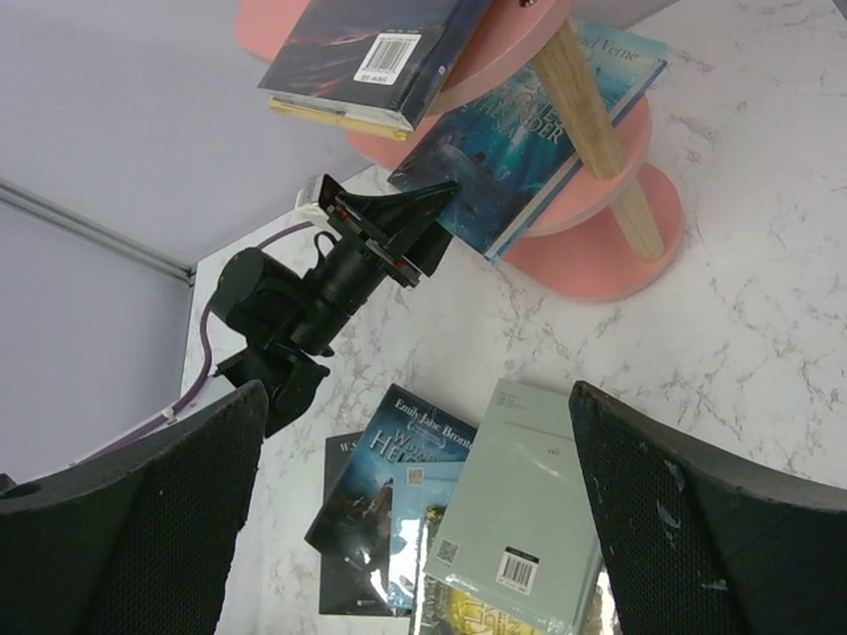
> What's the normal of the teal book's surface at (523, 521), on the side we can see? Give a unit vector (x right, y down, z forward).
x=-0.37, y=-0.53, z=-0.76
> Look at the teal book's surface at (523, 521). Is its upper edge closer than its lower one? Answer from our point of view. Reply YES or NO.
NO
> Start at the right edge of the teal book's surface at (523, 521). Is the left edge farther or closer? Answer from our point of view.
farther
